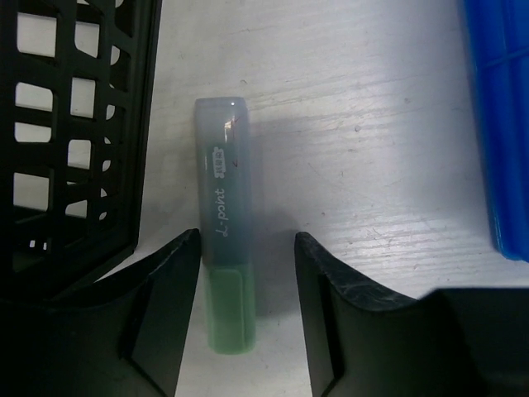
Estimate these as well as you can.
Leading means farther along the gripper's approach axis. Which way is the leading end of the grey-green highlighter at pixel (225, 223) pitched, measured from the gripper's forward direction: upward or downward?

upward

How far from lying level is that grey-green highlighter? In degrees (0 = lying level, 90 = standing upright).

3 degrees

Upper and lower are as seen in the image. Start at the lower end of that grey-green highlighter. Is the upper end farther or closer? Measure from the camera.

closer

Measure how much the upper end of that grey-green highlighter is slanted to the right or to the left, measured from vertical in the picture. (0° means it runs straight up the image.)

2 degrees to the left

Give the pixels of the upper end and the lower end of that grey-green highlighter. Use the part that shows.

(222, 97) and (229, 354)

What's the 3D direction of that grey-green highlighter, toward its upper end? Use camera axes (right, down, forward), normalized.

[-0.01, -1.00, -0.09]

